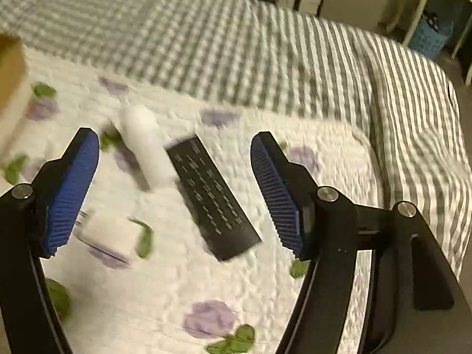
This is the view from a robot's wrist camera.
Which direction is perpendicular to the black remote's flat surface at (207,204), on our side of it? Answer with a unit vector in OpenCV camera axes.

[0.07, -0.40, -0.91]

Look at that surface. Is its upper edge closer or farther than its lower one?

Farther

